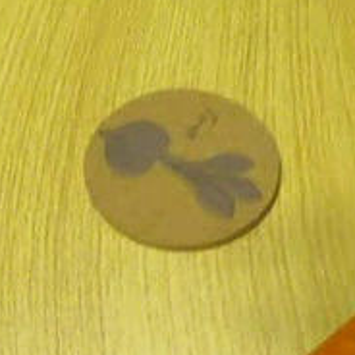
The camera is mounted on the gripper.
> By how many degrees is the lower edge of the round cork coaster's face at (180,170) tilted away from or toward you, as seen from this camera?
29° toward
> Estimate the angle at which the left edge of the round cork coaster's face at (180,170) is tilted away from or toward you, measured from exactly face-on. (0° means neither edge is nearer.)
9° away
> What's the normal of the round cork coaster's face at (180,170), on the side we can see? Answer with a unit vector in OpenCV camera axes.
(-0.14, -0.47, -0.87)
